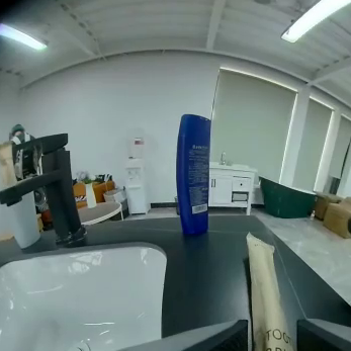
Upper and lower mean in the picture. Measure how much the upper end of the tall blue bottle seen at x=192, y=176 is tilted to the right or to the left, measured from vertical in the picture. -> 0°
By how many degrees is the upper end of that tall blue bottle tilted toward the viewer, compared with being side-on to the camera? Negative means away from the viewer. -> 5
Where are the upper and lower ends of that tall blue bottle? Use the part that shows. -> x=195, y=115 and x=196, y=234
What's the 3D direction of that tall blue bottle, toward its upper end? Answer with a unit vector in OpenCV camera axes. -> (-0.04, -1.00, -0.06)
